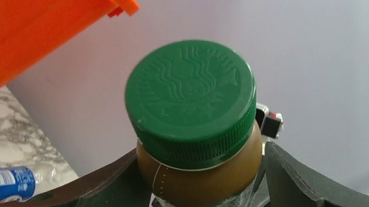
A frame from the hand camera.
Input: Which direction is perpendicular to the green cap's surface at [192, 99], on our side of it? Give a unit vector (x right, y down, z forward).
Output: (-0.16, -0.56, -0.81)
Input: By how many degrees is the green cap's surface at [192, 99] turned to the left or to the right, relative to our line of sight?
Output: left by 10 deg
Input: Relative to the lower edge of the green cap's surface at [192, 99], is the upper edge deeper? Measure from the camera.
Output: yes
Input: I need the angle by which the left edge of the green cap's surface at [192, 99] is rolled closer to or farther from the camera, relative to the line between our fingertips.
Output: farther by 3 deg
